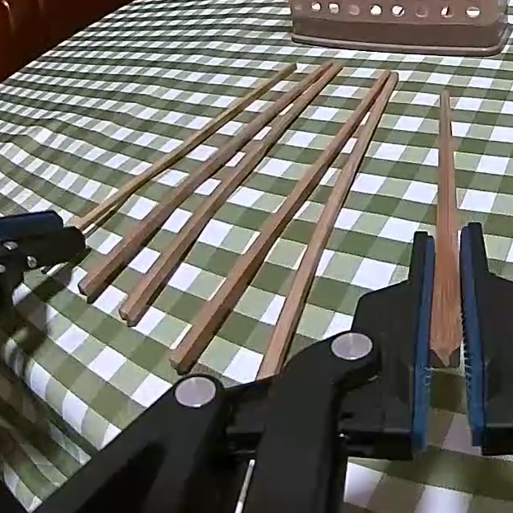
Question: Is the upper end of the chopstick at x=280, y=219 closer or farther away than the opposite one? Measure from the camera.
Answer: farther away

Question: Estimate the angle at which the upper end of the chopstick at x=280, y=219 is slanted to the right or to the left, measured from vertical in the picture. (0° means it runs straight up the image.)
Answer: right by 36°

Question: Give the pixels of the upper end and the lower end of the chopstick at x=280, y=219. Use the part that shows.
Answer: x=392, y=70 and x=176, y=370

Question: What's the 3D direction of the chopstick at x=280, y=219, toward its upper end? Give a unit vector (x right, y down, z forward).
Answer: x=0.51, y=-0.70, z=0.50

